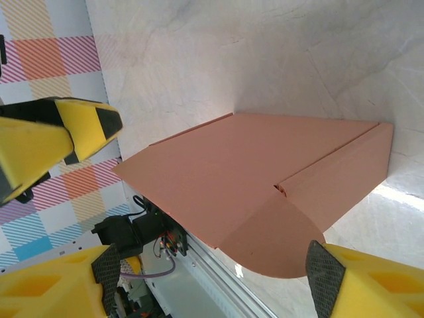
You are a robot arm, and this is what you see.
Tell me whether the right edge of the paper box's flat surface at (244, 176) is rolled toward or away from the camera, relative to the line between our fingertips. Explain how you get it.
Normal (right, down, forward): x=-0.23, y=-0.90, z=-0.38
Line between the fingertips: x=1.00, y=-0.01, z=0.00
Result: toward the camera
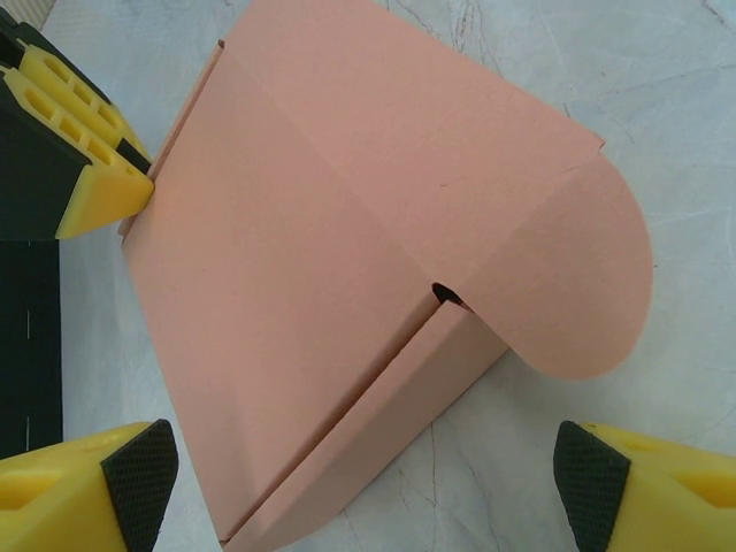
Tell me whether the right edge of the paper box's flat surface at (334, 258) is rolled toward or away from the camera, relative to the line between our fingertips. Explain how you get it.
Normal (right, down, forward): x=-0.63, y=-0.15, z=-0.76
Line between the fingertips: x=1.00, y=-0.01, z=0.01
Result: toward the camera
